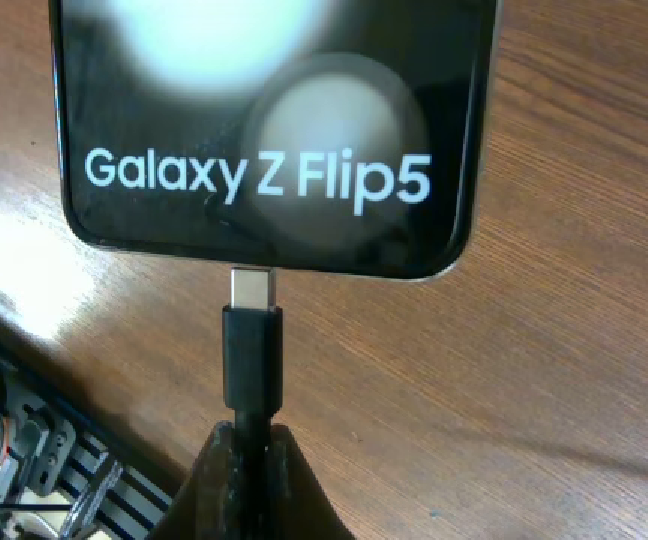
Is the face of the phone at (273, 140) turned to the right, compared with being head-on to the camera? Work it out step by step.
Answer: Normal (right, down, forward): [-0.17, 0.21, -0.96]
Result: Nope
